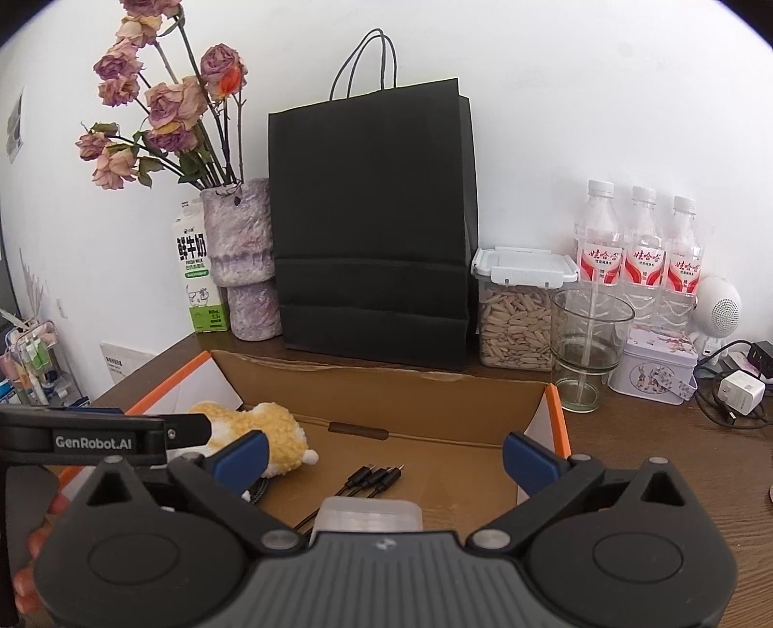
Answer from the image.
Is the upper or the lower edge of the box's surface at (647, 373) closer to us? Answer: The upper edge.
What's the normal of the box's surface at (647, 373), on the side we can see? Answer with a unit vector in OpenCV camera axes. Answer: [-0.51, 0.31, -0.81]
